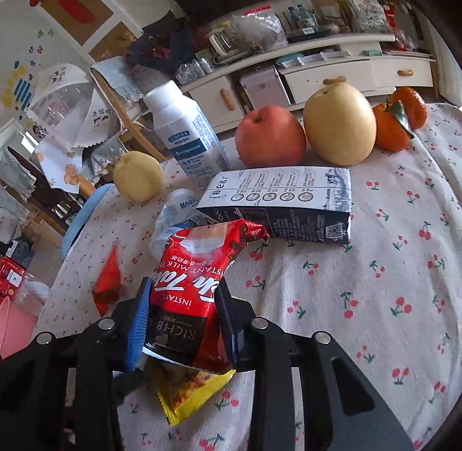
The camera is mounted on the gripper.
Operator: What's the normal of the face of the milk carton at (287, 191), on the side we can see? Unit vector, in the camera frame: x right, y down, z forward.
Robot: x=-0.29, y=-0.68, z=-0.67
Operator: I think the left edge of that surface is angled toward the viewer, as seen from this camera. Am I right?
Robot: No
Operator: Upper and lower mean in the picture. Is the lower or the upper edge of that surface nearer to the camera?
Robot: Lower
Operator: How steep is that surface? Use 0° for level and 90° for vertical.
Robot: 7 deg
